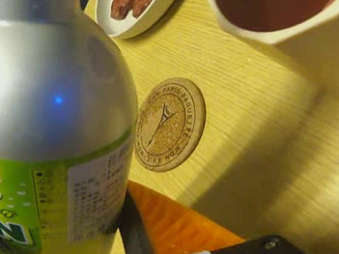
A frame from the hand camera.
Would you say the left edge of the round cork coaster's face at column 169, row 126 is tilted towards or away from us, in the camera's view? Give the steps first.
Normal (right, down, forward): [-0.71, -0.18, -0.68]
Result: away from us
